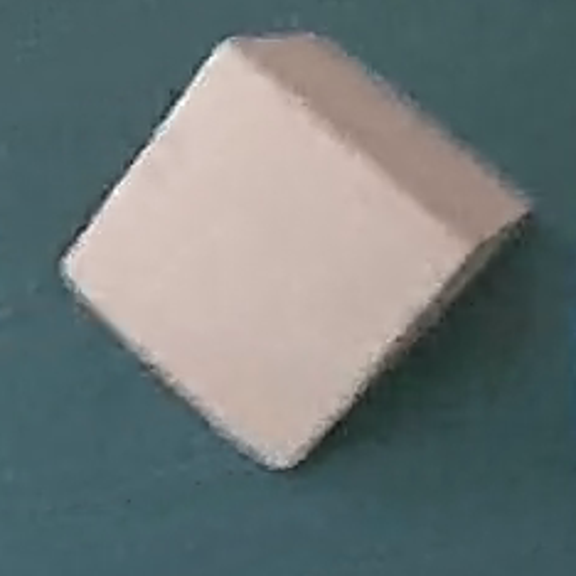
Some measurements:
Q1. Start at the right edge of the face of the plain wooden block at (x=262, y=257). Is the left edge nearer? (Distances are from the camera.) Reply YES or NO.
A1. NO

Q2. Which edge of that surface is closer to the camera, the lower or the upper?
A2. the upper edge

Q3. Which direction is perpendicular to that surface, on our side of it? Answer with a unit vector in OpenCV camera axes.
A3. (-0.36, 0.19, -0.91)

